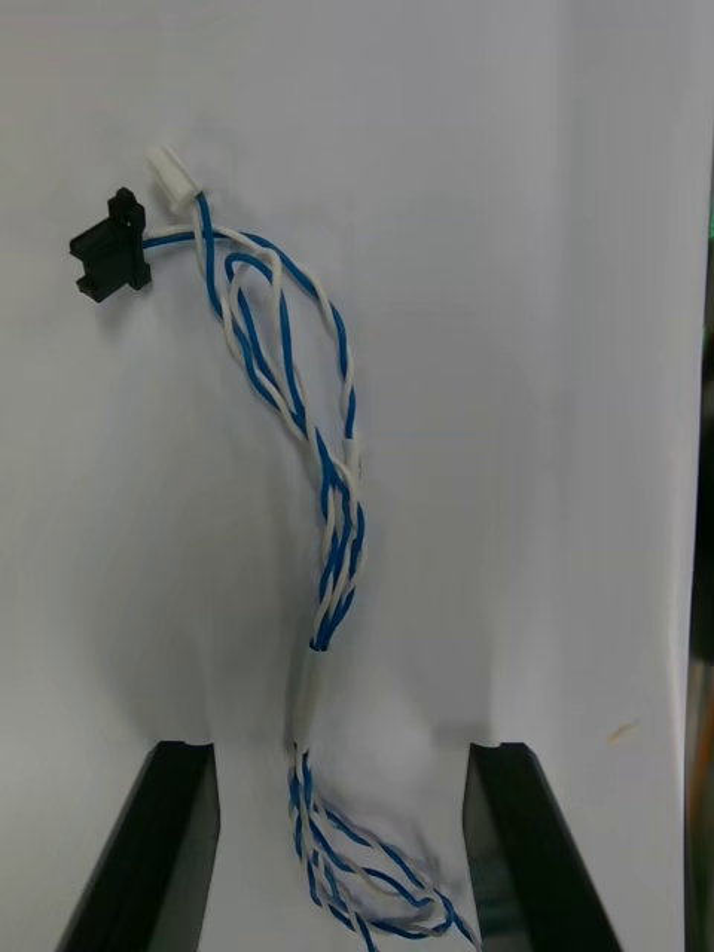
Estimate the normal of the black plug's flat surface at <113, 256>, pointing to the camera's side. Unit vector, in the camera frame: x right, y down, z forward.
x=0.69, y=0.63, z=-0.34

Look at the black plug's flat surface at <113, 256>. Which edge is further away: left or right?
right

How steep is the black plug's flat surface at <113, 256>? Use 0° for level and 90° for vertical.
57°

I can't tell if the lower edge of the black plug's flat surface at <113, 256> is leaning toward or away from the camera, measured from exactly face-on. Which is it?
away

